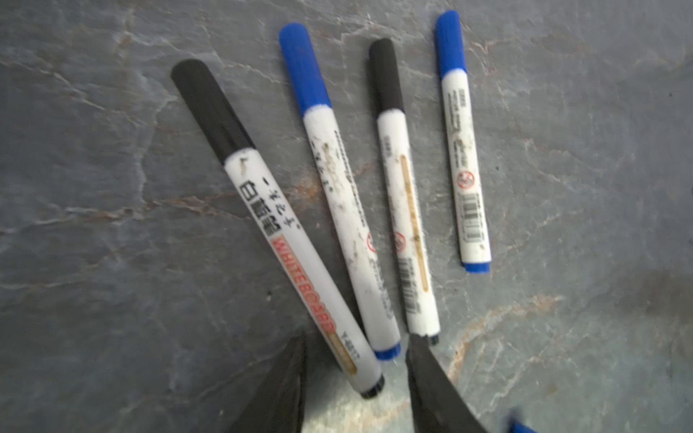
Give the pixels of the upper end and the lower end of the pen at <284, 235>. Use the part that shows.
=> <181, 61> and <378, 392>
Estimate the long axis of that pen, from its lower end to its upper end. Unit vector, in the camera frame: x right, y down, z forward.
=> (-0.52, -0.85, -0.09)
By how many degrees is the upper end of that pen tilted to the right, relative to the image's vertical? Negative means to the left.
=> -31
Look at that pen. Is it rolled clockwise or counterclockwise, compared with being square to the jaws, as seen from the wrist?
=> counterclockwise
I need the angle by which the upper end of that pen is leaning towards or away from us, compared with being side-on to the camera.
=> towards us by 2 deg
